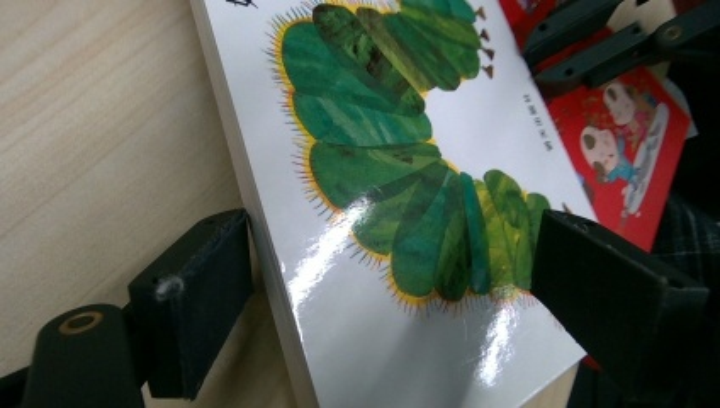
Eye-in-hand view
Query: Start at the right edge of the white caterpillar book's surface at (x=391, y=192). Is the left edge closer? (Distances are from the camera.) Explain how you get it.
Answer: Normal (right, down, forward): [0.40, -0.26, -0.88]
Result: yep
